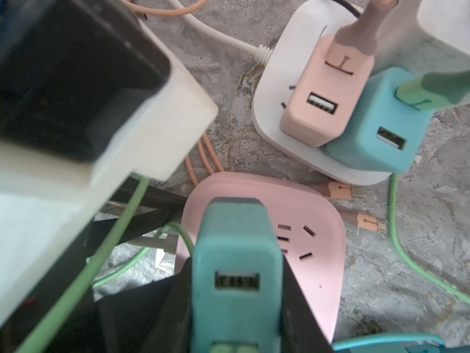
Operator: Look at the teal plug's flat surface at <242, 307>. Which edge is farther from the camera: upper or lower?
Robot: the lower edge
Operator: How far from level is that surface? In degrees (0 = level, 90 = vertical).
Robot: 2°
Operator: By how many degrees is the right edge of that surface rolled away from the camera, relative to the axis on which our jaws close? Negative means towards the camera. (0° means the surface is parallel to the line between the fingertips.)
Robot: -3
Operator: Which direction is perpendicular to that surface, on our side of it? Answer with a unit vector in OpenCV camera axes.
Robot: (-0.01, 0.13, -0.99)
